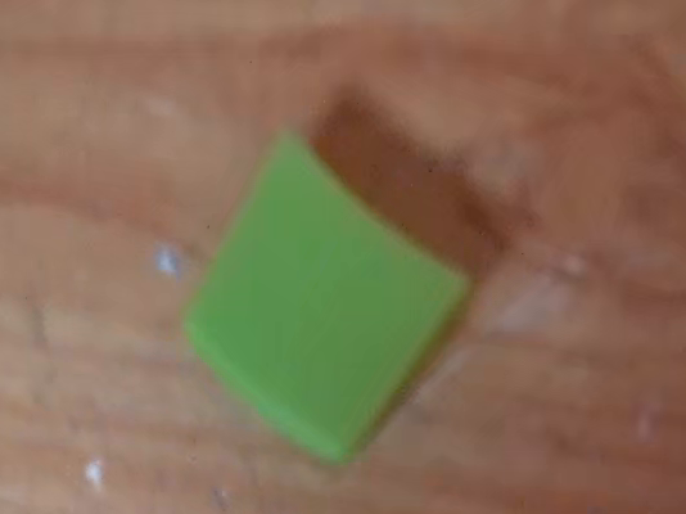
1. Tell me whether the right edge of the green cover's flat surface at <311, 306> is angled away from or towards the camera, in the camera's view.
Towards the camera
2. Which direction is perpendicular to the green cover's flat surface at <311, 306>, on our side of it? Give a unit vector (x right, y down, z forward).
(-0.14, -0.21, -0.97)
